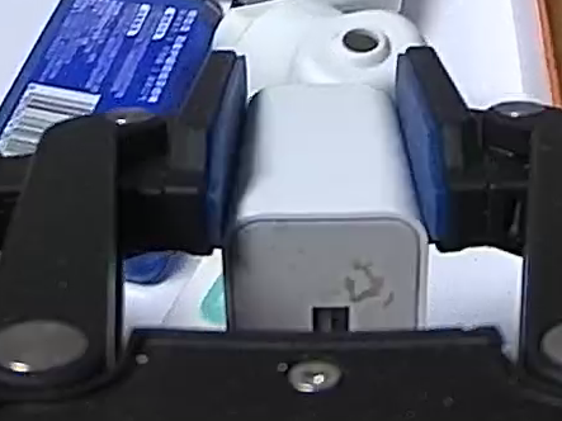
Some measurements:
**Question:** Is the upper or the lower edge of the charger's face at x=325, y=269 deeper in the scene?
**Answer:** Lower.

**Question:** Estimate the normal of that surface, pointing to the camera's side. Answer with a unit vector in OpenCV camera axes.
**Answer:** (-0.02, 0.43, -0.90)

